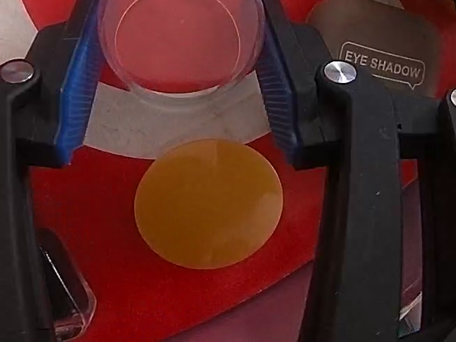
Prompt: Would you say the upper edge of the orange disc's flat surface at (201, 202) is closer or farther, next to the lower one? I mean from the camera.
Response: Closer.

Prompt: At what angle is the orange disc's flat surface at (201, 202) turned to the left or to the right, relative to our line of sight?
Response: 11° right.

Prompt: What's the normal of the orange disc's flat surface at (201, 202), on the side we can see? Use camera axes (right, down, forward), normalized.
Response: [0.24, 0.18, -0.95]

